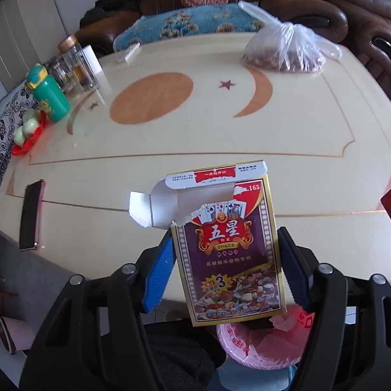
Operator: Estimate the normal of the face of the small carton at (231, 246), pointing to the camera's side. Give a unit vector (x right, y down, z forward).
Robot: x=-0.16, y=-0.07, z=-0.98
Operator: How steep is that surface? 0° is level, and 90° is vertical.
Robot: 19 degrees.
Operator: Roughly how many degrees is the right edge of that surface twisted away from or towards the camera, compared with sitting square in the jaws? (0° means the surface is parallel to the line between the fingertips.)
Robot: 1 degree towards.
